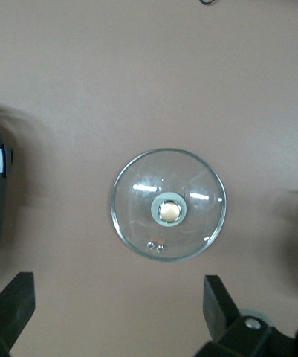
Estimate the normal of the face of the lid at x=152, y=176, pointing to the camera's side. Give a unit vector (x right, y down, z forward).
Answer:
(0.01, 0.09, -1.00)
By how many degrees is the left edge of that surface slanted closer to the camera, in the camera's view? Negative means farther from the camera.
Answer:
1
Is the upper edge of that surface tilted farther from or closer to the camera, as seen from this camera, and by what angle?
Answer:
Closer by 5°.
